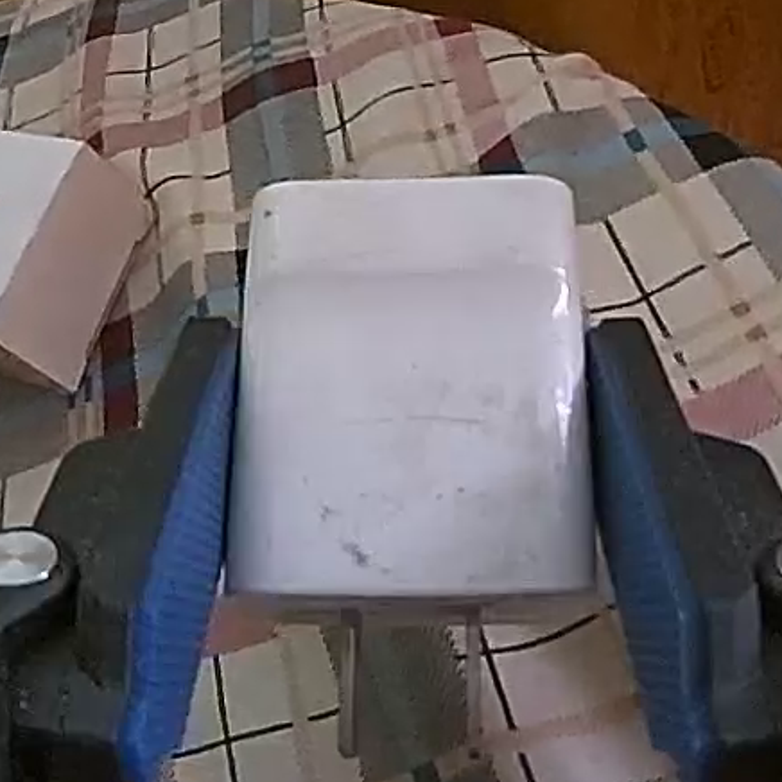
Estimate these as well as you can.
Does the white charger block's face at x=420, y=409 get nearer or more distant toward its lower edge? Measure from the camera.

nearer

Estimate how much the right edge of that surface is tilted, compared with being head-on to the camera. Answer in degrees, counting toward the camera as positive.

4

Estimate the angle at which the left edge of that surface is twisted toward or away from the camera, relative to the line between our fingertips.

5° away

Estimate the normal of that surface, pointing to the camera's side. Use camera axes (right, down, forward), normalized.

[-0.09, -0.35, -0.93]

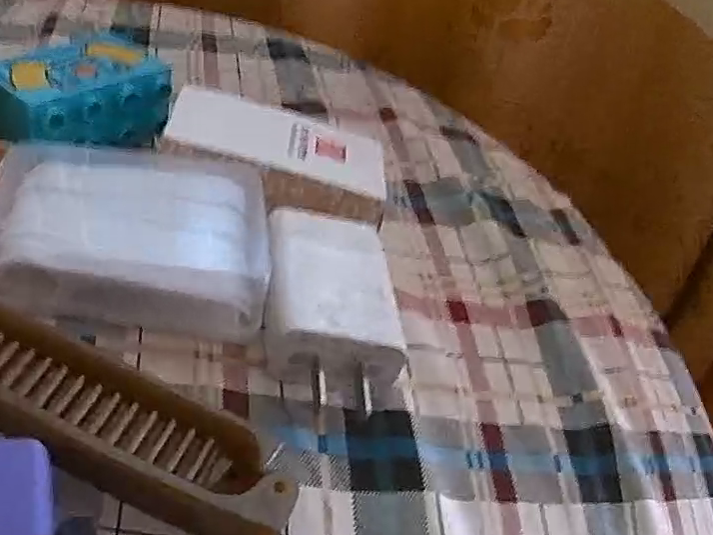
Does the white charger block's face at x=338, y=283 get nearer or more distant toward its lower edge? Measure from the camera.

nearer

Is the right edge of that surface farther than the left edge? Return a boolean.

true

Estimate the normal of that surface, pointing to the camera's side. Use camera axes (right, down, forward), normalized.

[0.32, -0.71, -0.62]

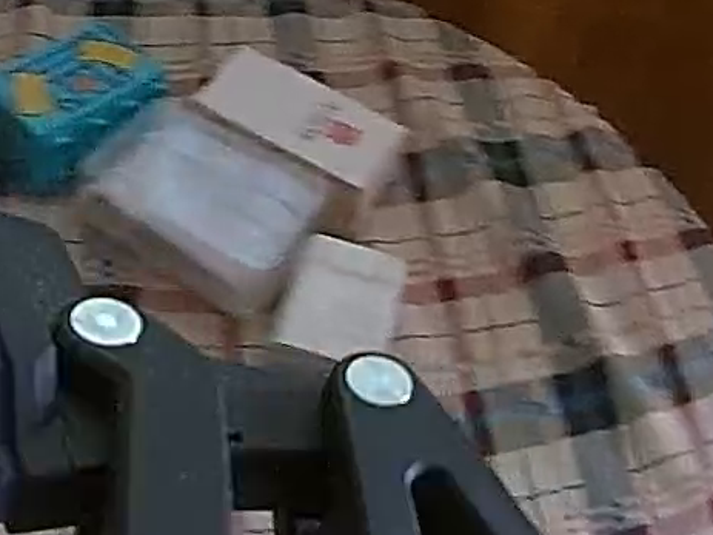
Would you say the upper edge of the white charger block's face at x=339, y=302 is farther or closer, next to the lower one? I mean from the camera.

farther

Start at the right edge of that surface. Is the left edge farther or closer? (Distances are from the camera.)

closer

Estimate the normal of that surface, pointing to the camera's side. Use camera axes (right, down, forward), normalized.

[0.28, -0.62, -0.74]

